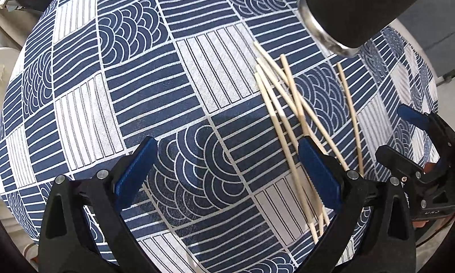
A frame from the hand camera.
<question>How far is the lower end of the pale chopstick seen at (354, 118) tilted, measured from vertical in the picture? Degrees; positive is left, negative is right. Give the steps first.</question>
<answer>Ends: lower (361, 176); upper (337, 62)
Result: -12</answer>
